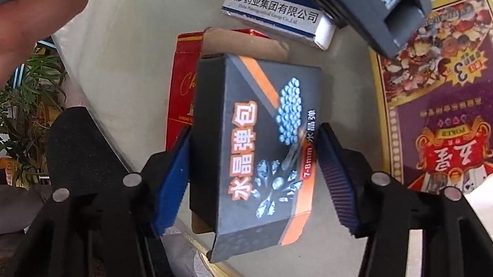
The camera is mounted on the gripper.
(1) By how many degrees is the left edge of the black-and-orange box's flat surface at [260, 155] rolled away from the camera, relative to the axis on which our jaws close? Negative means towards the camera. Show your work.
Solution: Normal (right, down, forward): x=0.46, y=0.17, z=-0.87
Line between the fingertips: x=1.00, y=0.01, z=-0.04
Result: -30
